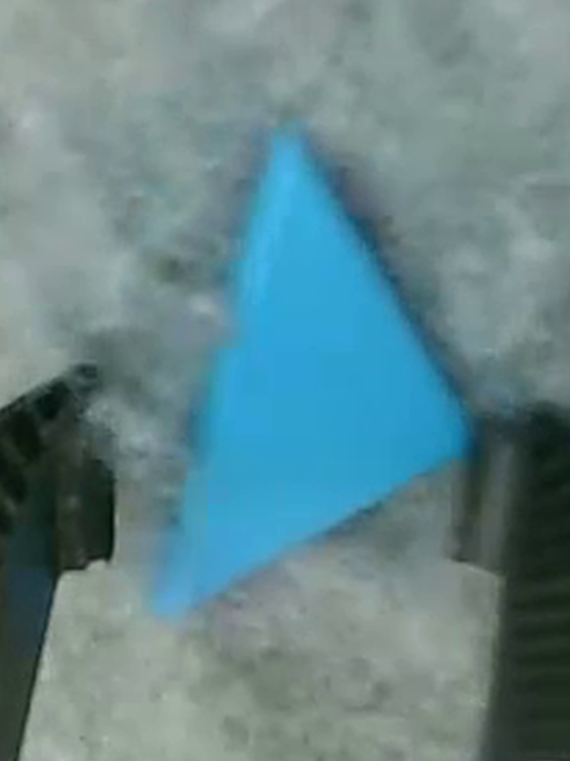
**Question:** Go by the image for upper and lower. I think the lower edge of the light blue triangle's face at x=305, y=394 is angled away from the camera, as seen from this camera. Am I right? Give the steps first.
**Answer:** Normal (right, down, forward): [0.09, 0.51, -0.85]
Result: yes

